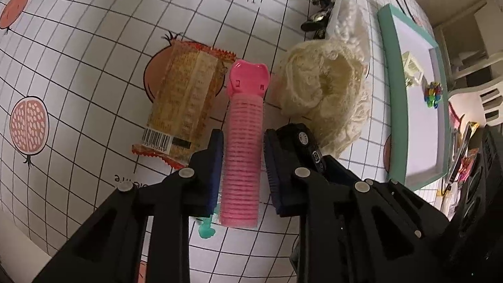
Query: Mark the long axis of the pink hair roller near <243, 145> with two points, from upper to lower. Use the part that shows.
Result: <249, 60> and <237, 228>
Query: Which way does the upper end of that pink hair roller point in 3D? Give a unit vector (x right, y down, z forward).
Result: (0.06, -0.99, 0.11)
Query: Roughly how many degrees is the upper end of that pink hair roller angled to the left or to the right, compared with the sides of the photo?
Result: 4° right
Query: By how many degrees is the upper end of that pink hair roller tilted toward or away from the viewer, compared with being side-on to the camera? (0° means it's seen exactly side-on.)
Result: 6° away
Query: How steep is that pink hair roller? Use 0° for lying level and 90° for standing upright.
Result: 6°
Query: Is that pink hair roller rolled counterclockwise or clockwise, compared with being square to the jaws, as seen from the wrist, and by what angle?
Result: 5° CW
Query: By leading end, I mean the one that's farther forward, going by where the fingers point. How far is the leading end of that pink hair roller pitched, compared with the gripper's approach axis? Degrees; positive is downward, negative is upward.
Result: -52
